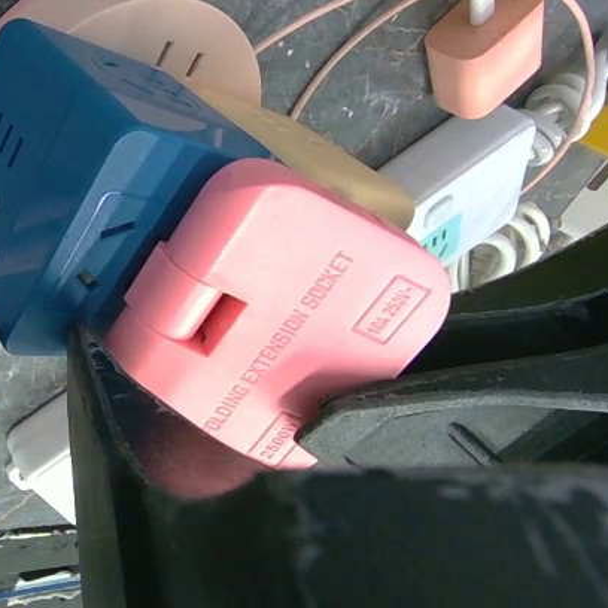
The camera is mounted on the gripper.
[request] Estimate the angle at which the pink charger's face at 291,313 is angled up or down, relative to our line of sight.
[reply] 30 degrees down
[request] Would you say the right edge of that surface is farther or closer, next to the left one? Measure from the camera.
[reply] farther
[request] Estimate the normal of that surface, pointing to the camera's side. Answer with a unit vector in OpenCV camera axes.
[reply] [0.38, 0.46, -0.80]
